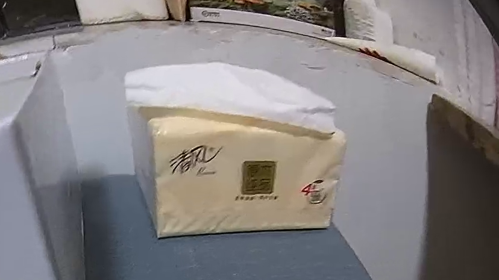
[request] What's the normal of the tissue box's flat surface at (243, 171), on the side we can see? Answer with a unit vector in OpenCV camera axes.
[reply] [0.38, 0.34, -0.86]
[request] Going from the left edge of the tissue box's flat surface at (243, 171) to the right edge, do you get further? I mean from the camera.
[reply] yes
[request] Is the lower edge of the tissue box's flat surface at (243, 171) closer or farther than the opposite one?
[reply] farther
